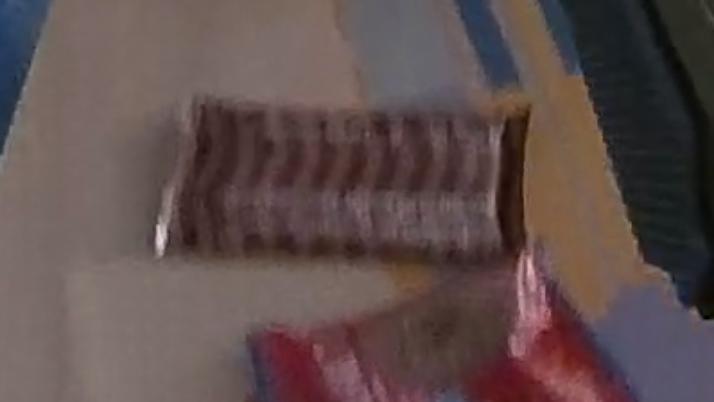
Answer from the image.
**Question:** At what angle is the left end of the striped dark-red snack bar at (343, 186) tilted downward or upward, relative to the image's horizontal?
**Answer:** up by 2 degrees

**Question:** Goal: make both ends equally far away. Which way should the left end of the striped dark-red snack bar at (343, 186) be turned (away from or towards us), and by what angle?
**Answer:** turn it away from us by 1 degree

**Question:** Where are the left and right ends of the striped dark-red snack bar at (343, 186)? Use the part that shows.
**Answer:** (158, 172) and (529, 187)

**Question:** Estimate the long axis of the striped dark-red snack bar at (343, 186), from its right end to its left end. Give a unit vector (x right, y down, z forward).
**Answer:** (-1.00, -0.04, -0.04)

